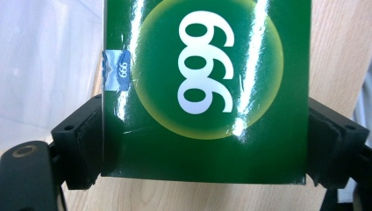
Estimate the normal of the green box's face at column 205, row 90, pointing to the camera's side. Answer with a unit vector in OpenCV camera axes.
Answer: (-0.06, 0.06, -1.00)
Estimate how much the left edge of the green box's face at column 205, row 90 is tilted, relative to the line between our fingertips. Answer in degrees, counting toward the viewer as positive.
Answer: -3
